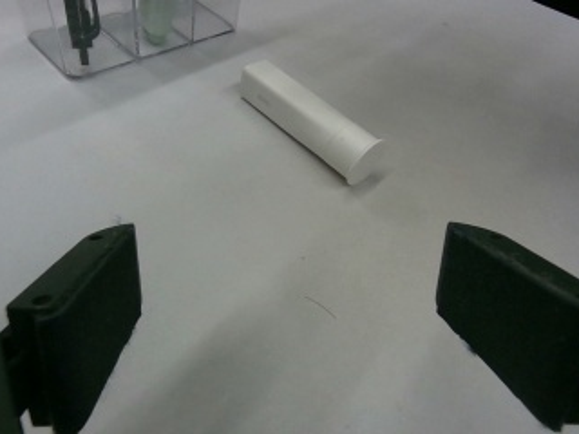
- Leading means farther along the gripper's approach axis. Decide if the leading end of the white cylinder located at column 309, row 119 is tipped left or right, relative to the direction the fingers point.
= Left
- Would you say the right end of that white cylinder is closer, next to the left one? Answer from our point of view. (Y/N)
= Y
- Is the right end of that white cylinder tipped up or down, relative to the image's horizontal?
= Down
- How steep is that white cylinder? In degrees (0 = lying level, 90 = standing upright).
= 3 degrees
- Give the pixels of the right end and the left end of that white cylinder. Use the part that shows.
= column 374, row 168 and column 242, row 70
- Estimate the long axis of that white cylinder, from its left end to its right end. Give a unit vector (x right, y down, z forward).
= [0.67, 0.63, -0.40]
